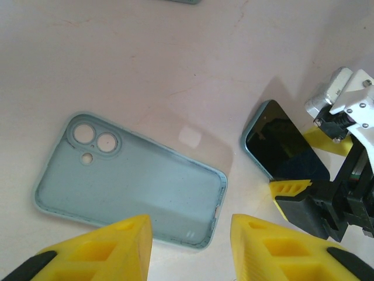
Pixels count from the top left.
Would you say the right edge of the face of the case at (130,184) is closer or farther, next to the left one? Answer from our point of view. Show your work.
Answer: Normal (right, down, forward): x=0.47, y=-0.11, z=-0.87
Result: Farther.
